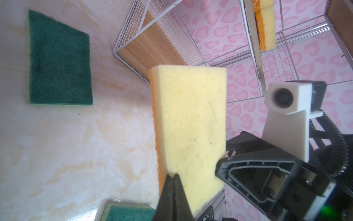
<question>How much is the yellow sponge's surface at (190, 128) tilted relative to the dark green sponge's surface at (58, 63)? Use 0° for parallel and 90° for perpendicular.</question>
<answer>23°</answer>
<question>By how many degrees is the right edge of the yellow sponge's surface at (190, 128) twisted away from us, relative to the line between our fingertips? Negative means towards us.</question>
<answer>34</answer>
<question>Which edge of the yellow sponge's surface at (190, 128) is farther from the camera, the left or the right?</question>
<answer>the right edge</answer>
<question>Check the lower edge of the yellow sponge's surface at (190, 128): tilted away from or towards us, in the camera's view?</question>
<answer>away</answer>
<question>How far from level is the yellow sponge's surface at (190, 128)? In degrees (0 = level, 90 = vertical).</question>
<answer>22°</answer>
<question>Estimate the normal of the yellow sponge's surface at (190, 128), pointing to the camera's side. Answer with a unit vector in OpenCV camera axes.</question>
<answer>[0.60, 0.08, -0.80]</answer>
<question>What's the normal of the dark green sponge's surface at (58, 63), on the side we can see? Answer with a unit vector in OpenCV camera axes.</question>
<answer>[0.82, -0.13, -0.55]</answer>
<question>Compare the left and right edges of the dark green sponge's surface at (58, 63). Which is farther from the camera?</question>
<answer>the right edge</answer>
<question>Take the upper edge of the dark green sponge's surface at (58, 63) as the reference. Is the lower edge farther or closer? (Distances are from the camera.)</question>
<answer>closer</answer>
